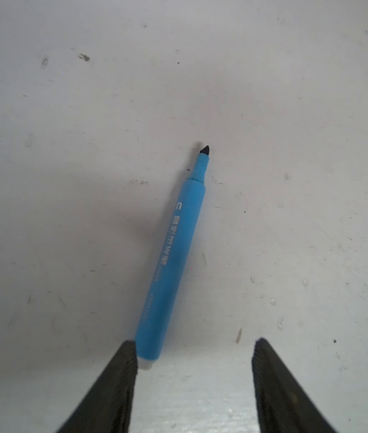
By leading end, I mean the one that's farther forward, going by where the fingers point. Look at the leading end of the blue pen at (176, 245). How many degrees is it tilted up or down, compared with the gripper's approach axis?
47 deg up.
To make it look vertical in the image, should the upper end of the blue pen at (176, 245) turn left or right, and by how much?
Turn it 17 deg left.
